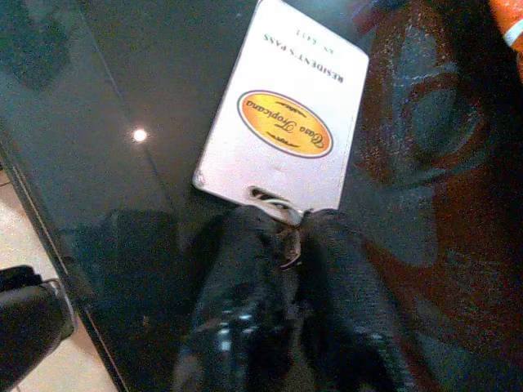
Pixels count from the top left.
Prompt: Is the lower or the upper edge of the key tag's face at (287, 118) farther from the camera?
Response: upper

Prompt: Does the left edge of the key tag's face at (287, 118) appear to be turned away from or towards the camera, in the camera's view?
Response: towards

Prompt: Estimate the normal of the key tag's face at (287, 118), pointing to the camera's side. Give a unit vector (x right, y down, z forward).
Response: [0.38, -0.24, -0.89]

